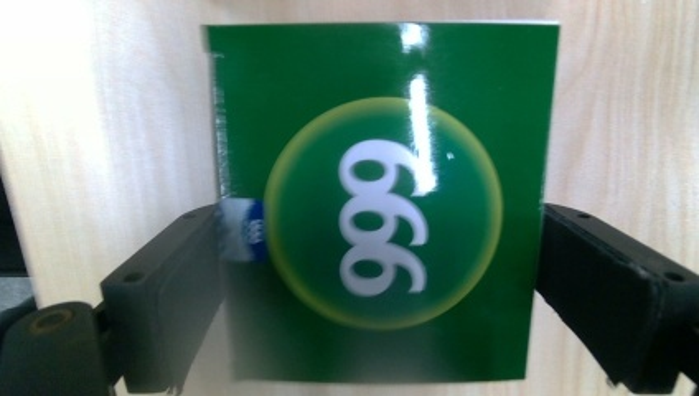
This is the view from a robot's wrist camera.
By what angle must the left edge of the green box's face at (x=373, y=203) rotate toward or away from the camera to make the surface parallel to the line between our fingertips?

Turn it toward the camera by 2°

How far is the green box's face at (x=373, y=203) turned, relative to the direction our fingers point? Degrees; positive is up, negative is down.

6

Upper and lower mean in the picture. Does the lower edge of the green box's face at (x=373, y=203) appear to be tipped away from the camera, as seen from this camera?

Yes

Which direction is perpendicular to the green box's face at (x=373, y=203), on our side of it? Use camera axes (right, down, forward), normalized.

[-0.02, 0.20, -0.98]

